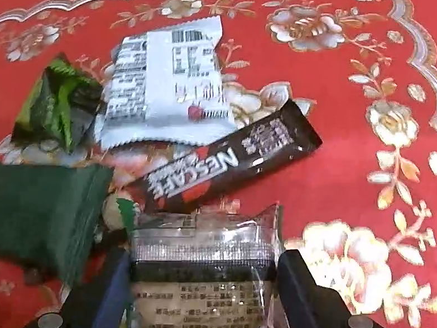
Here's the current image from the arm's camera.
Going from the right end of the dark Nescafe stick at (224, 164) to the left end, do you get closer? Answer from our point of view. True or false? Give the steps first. Ends: left (134, 206); right (313, 122)
Axis, right to left (right, down, forward): [-0.90, 0.42, -0.12]
Result: True.
